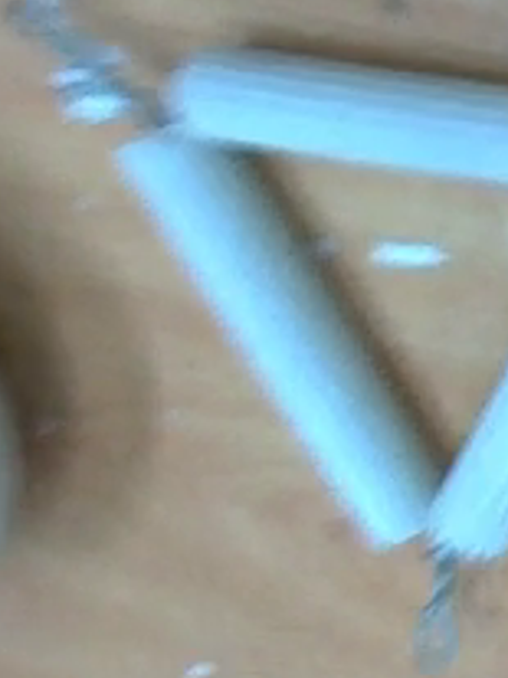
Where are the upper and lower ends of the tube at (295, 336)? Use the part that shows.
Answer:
(160, 129) and (421, 530)
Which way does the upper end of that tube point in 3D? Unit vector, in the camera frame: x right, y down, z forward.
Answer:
(-0.50, -0.87, -0.05)
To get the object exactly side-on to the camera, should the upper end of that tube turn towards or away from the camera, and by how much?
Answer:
Turn it away from the camera by 4 deg.
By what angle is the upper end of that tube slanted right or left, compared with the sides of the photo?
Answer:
Left by 33 deg.
